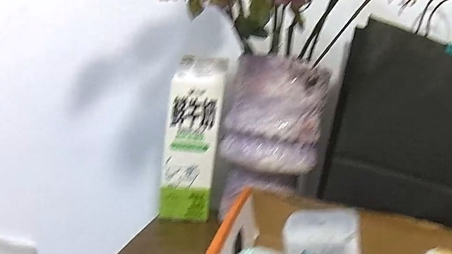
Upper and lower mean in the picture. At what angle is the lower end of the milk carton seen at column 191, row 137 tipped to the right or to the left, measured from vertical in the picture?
7 degrees to the left.

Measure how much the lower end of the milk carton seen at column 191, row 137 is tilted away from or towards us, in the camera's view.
7 degrees away from us.

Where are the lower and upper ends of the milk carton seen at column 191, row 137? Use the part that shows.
column 184, row 221 and column 203, row 55

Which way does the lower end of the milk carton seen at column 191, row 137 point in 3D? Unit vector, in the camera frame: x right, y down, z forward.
(-0.12, 0.99, 0.08)

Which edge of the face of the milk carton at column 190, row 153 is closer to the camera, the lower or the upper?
The upper edge.

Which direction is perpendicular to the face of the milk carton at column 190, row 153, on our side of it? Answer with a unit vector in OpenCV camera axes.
(-0.01, 0.09, -1.00)

